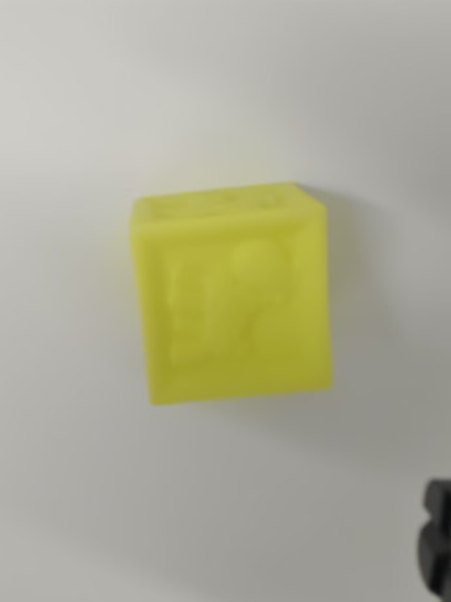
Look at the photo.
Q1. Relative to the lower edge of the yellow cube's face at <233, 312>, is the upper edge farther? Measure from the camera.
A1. no

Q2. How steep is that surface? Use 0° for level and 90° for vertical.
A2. 4 deg

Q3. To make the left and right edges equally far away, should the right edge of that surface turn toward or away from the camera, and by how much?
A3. turn it 2 deg toward the camera

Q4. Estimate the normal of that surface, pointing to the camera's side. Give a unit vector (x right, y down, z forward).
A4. [0.02, 0.22, -0.98]

